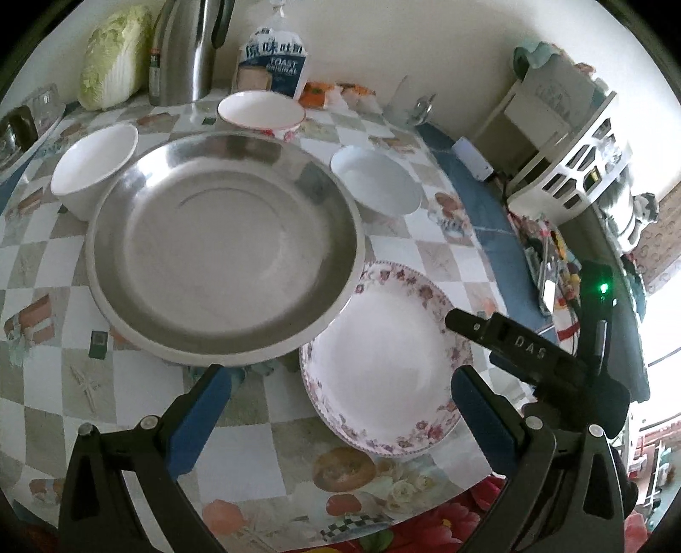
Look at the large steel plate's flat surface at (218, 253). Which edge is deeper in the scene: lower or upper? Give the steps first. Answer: Normal (right, down, forward): [0.39, -0.43, -0.82]
Result: upper
